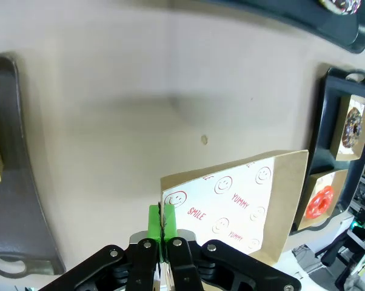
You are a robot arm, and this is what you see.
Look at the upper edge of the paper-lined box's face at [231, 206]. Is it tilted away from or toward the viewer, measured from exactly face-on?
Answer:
toward
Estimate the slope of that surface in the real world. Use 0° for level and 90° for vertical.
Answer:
6 degrees
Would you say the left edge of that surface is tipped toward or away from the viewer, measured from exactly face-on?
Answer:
toward
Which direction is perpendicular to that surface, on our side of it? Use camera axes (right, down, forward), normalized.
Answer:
x=0.38, y=0.29, z=-0.88
